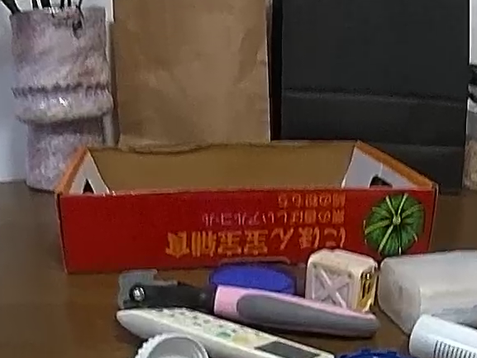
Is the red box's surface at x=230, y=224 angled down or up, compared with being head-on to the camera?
Down
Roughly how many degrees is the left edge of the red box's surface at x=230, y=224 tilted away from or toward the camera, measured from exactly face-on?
8 deg toward
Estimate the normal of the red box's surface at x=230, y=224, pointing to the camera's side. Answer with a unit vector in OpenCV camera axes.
x=0.14, y=0.27, z=-0.95
